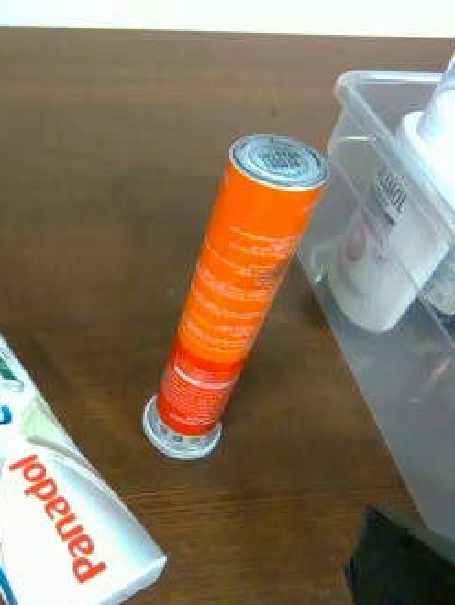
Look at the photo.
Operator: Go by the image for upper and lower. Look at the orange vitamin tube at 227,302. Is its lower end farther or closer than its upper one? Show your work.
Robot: Ends: lower 167,454; upper 290,138
Axis, upper to lower (right, down, forward): x=-0.26, y=0.69, z=0.68
Result: Farther
